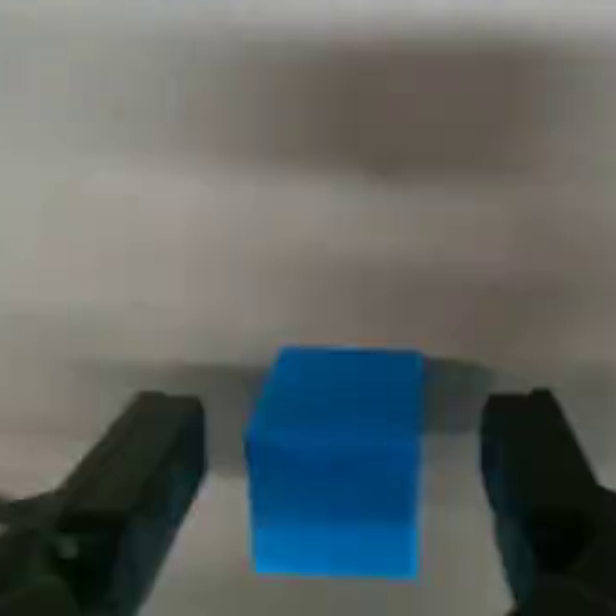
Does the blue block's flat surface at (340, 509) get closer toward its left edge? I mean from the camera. Nope
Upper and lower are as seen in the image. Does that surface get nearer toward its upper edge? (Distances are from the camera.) Yep
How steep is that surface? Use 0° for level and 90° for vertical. 2 degrees
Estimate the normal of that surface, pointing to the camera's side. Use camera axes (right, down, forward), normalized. (-0.18, 0.40, -0.90)
